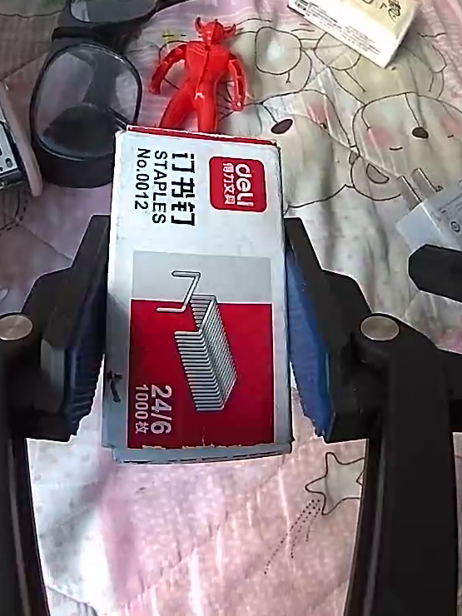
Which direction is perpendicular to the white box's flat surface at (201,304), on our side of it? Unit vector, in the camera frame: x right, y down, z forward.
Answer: x=0.26, y=-0.13, z=-0.96
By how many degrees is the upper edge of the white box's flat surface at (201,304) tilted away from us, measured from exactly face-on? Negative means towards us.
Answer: 8
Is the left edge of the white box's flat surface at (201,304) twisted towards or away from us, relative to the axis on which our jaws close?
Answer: Towards.
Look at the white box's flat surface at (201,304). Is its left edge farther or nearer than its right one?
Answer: Nearer.
